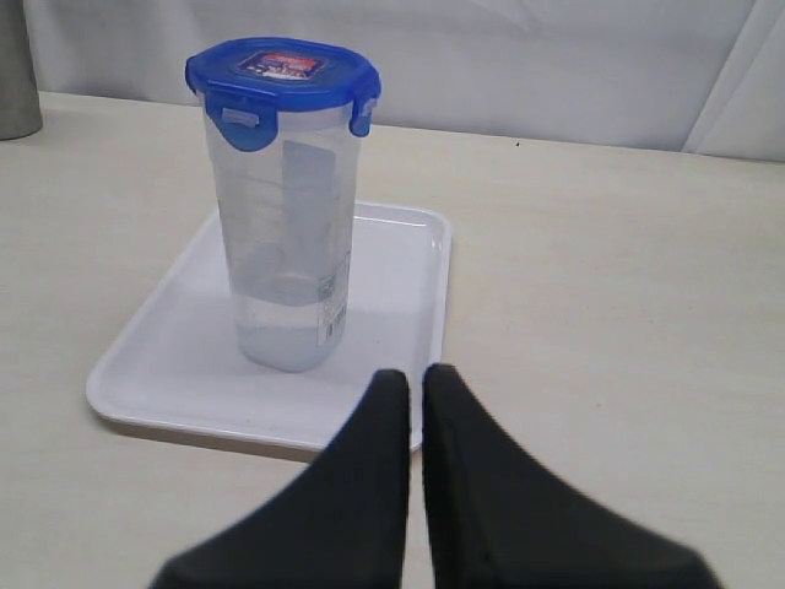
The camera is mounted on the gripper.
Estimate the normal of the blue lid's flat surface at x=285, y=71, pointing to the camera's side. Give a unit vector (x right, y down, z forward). [0.10, -0.78, -0.61]
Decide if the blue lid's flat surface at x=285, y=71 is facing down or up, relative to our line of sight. Up
